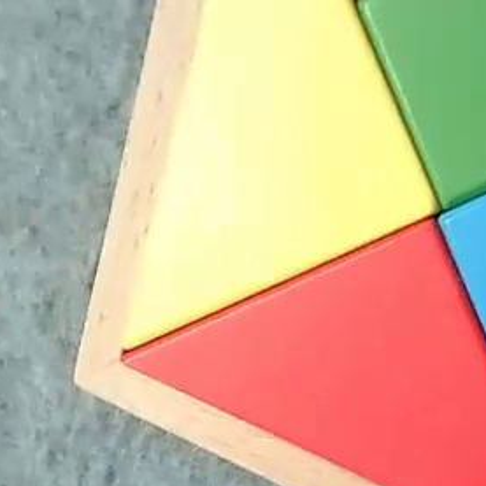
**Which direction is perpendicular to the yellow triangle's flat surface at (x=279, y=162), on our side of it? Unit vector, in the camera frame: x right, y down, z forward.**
[-0.48, 0.06, -0.87]

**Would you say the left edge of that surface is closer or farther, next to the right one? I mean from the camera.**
Farther.

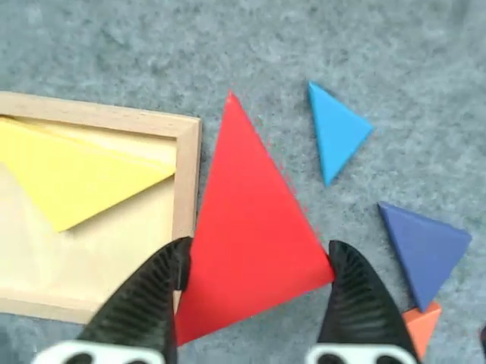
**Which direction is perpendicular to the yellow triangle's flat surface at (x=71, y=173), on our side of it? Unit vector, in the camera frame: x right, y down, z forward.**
[-0.07, 0.28, -0.96]

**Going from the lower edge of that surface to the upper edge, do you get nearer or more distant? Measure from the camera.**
Nearer.

